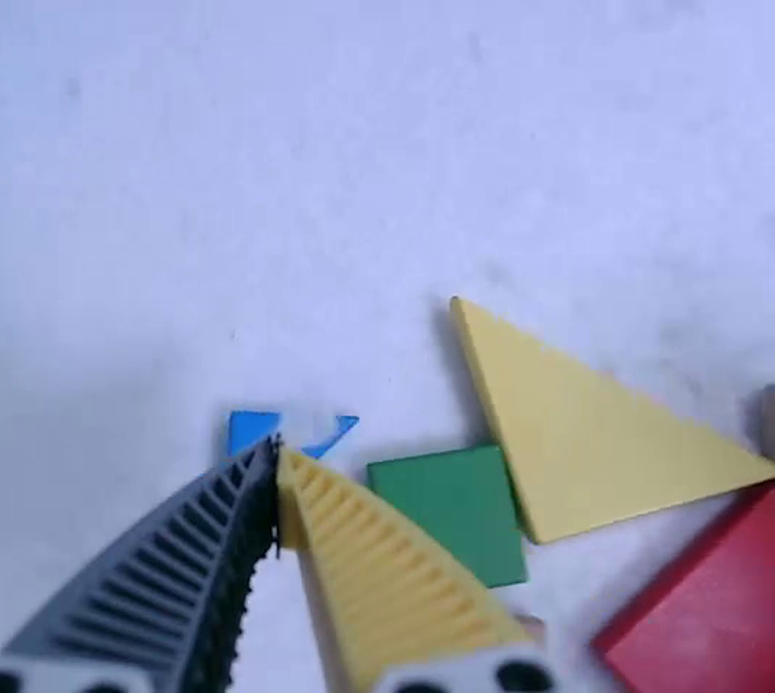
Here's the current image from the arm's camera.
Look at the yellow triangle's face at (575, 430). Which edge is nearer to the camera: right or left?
left

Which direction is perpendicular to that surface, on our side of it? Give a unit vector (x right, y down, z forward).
(0.12, -0.21, -0.97)

